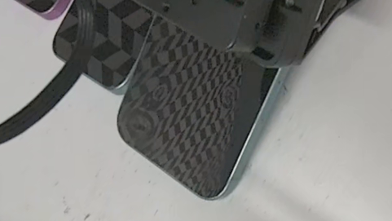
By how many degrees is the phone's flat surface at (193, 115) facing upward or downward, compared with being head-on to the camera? 16 degrees up.
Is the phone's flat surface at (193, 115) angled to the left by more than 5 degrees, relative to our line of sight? Yes.
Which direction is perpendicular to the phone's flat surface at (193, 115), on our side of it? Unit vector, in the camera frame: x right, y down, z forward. x=-0.44, y=-0.26, z=-0.86
